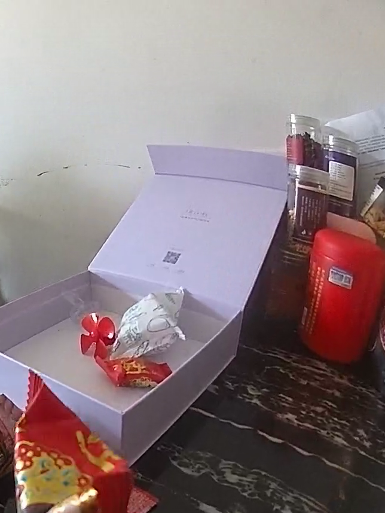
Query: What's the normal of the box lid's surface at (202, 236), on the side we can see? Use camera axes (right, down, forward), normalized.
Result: [-0.19, -0.67, -0.71]
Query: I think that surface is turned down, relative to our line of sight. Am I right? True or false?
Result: False
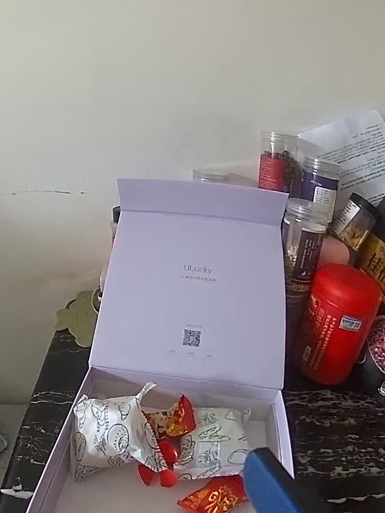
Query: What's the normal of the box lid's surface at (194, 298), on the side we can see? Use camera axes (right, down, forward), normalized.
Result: [0.05, -0.54, -0.84]
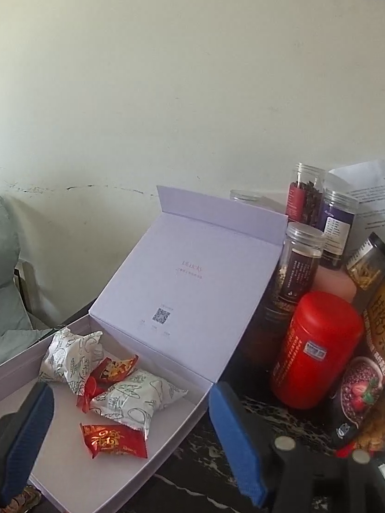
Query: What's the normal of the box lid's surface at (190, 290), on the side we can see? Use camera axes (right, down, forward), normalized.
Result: [-0.17, -0.59, -0.79]
